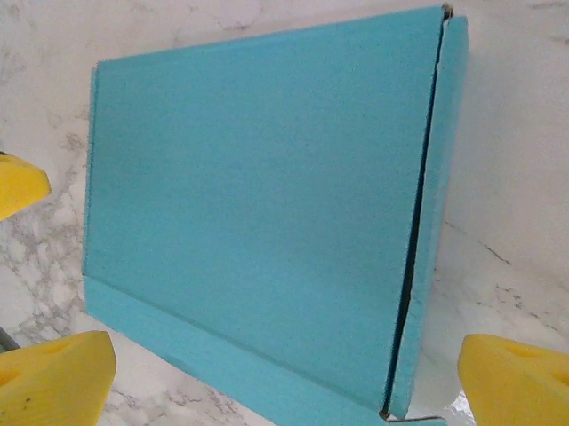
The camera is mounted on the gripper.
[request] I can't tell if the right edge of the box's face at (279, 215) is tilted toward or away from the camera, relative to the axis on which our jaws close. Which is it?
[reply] toward the camera
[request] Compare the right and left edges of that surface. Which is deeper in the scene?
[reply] the left edge
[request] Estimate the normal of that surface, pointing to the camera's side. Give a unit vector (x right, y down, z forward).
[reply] [-0.55, 0.03, -0.83]
